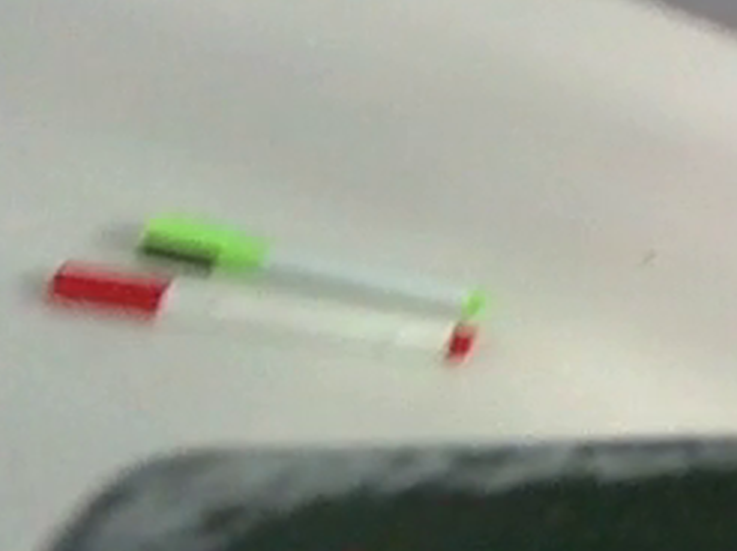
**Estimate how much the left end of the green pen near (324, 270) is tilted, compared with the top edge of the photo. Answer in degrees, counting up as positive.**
12

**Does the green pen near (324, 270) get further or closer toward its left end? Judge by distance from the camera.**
further

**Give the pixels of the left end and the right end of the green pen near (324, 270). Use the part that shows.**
(141, 230) and (485, 306)

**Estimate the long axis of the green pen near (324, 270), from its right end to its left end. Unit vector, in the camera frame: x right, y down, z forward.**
[-0.94, -0.29, 0.18]

